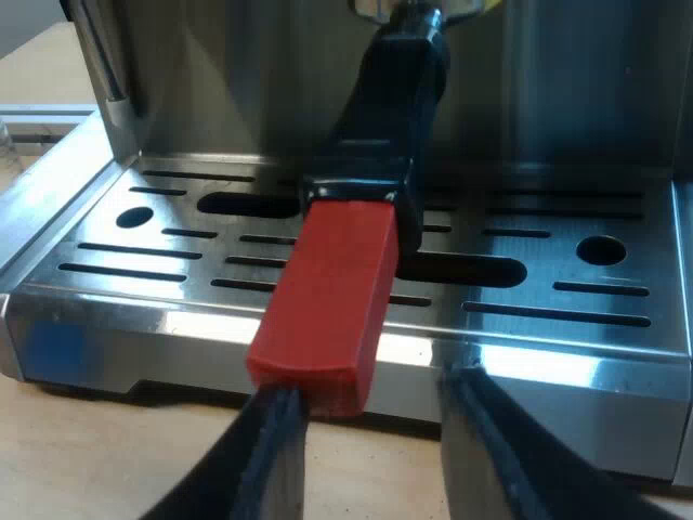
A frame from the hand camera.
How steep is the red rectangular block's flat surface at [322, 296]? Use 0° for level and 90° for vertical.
4 deg
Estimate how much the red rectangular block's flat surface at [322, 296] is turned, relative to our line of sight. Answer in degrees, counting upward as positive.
44
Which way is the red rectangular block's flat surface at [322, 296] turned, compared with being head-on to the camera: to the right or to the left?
Left
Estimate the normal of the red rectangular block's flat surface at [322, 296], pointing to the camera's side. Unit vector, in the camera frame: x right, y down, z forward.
(-0.10, -0.73, -0.68)
